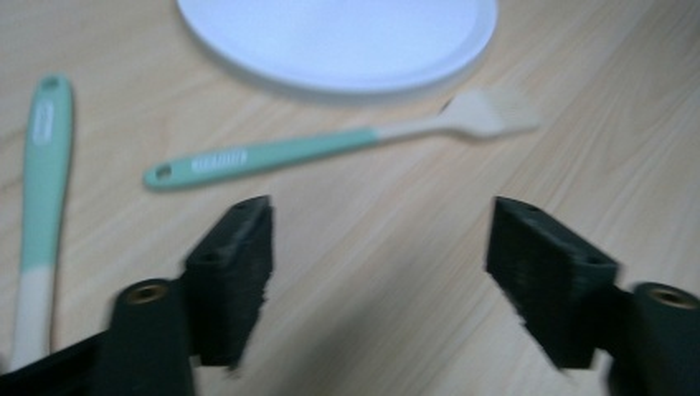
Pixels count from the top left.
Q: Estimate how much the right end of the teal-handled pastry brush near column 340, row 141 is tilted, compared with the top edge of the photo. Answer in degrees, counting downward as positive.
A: -11
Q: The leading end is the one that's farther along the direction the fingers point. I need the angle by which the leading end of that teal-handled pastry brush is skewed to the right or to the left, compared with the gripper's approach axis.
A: 72° right
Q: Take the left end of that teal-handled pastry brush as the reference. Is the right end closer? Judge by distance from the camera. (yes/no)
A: no
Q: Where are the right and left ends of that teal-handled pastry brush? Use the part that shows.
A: column 538, row 103 and column 144, row 181
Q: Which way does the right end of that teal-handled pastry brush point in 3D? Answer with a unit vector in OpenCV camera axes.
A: [0.94, -0.22, 0.24]
